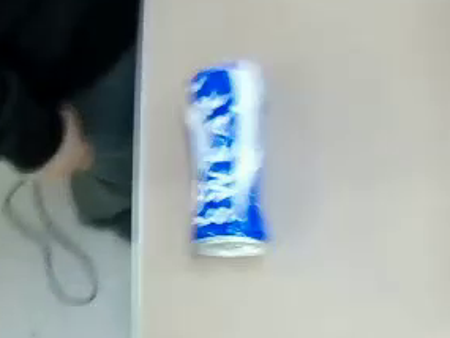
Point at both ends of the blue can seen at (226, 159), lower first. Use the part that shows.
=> (227, 256) and (224, 62)
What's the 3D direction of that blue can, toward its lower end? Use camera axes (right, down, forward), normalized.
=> x=0.01, y=0.95, z=-0.31
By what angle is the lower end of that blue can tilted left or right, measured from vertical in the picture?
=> 1° right
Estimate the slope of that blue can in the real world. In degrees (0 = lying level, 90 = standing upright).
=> 2°
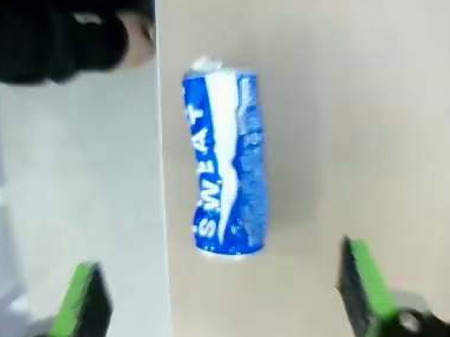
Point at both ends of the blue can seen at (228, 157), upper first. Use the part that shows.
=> (219, 59) and (237, 255)
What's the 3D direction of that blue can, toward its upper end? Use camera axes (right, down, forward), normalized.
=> x=-0.09, y=-0.97, z=-0.23
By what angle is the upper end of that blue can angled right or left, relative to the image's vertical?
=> 5° left
